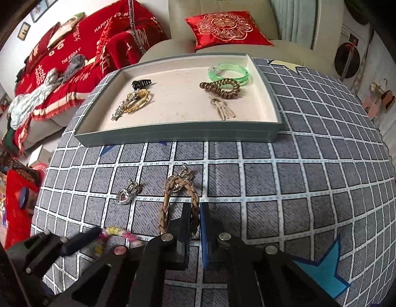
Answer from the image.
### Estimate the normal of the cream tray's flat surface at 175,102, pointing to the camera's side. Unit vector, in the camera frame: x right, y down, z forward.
[-0.10, -0.54, -0.84]

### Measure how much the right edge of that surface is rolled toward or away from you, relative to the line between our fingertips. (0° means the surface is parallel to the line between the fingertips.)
7° toward.

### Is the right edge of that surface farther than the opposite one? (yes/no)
No.

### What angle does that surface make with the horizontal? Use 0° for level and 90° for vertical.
0°.

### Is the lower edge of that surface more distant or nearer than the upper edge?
Nearer.

